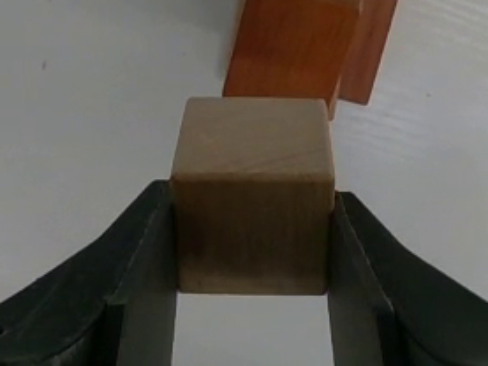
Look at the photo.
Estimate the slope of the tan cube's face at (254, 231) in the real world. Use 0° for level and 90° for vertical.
9 deg
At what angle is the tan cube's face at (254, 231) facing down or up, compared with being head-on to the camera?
36 deg down
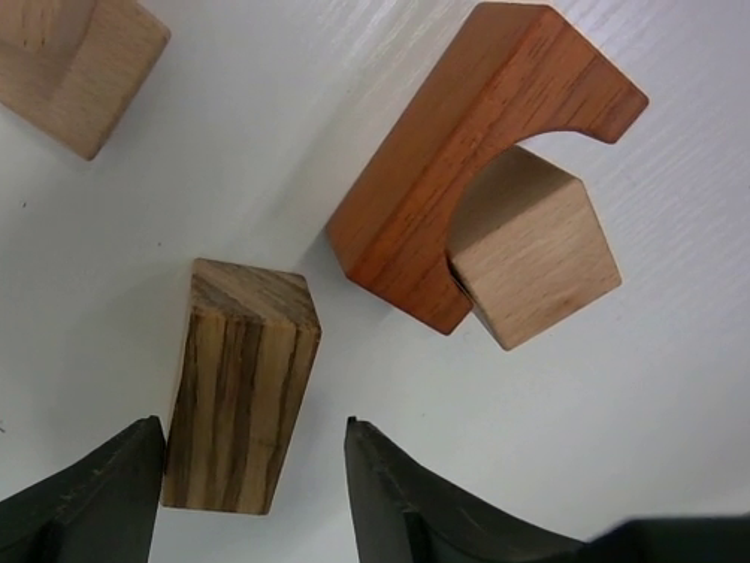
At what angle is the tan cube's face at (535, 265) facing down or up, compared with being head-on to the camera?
26 deg down
